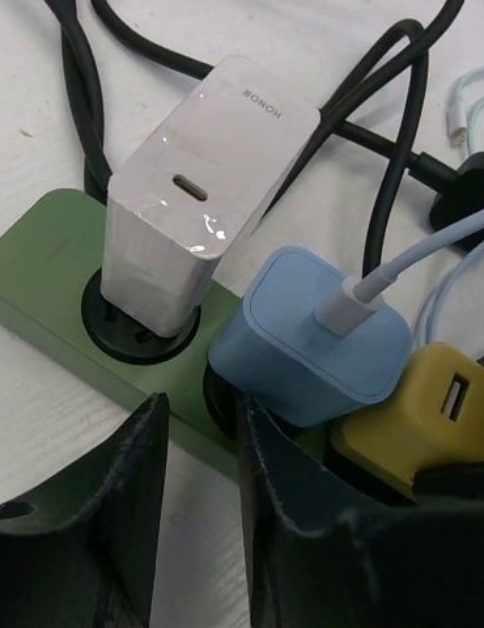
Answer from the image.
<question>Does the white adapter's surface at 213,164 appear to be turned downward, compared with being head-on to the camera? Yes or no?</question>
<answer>no</answer>
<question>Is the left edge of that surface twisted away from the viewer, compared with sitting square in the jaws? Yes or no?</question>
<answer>no</answer>
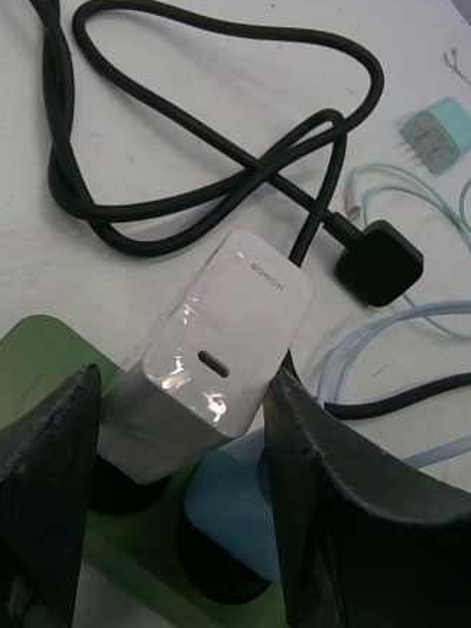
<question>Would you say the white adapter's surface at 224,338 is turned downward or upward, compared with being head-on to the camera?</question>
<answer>upward</answer>
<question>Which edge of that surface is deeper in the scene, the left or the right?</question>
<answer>the right edge</answer>
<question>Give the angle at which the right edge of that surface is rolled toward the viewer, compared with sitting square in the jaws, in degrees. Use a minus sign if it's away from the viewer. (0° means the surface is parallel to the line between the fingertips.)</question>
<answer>-23</answer>
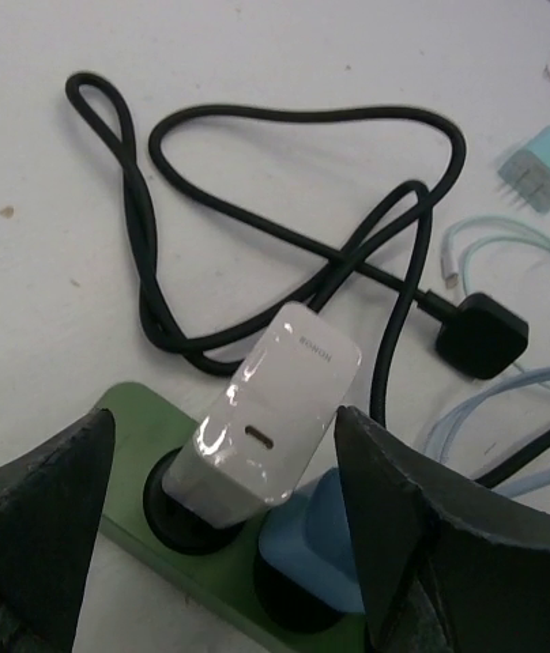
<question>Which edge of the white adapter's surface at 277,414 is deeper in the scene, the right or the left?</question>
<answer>the right edge</answer>
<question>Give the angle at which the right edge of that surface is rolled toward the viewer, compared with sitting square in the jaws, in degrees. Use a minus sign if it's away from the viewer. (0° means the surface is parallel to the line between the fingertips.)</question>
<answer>-13</answer>
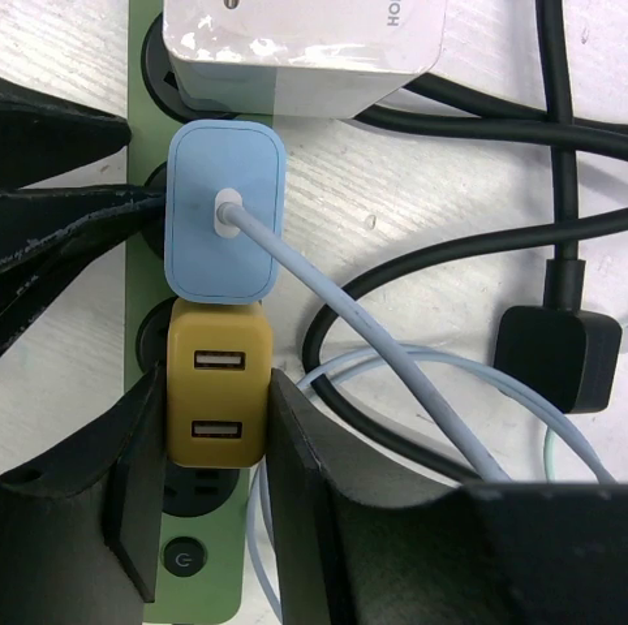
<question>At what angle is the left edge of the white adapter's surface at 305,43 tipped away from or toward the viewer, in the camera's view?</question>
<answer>2 deg toward the viewer</answer>
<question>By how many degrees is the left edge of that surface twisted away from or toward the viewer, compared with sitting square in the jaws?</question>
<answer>7 deg away from the viewer</answer>
